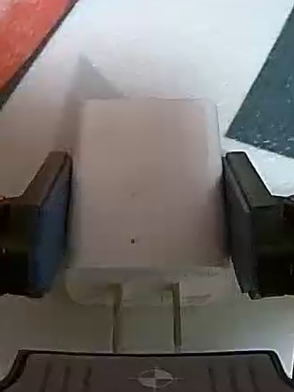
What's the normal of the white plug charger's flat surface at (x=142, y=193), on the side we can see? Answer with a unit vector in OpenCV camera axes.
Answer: x=-0.04, y=-0.45, z=-0.89
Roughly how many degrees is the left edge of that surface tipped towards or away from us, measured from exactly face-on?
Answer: Away from us by 3 deg.
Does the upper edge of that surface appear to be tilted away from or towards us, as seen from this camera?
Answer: Away from us.
